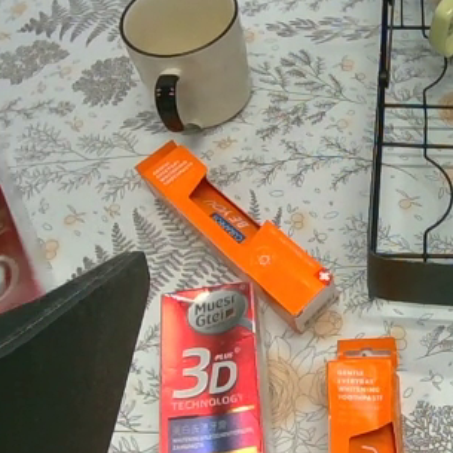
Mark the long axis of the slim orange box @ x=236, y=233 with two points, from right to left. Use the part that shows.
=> x=324, y=311 and x=148, y=154
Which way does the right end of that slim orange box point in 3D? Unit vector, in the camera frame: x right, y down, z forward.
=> x=0.62, y=0.56, z=-0.55
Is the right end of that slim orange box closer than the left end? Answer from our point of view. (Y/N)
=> Y
